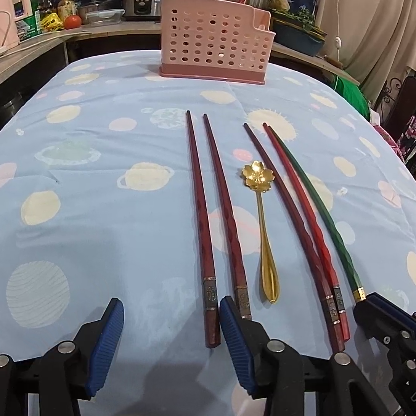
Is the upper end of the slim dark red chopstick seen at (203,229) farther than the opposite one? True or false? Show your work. Ends: upper (187,111); lower (213,347)
Axis, lower to upper (right, down, forward): [-0.11, -0.78, 0.62]
Result: True
